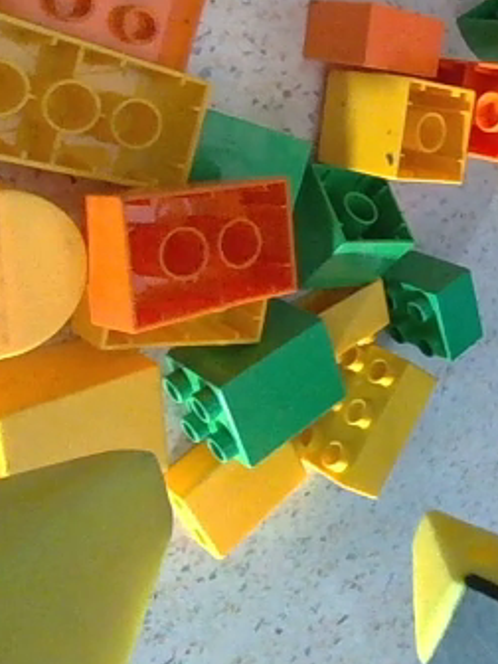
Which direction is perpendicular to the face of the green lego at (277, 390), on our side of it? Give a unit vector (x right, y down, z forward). [0.53, 0.29, -0.79]
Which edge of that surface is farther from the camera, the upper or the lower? the lower edge
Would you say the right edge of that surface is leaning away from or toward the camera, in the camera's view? away from the camera
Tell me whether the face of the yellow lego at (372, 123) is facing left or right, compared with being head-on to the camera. left
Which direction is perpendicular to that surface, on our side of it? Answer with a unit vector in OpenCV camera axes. [-0.84, 0.10, -0.54]
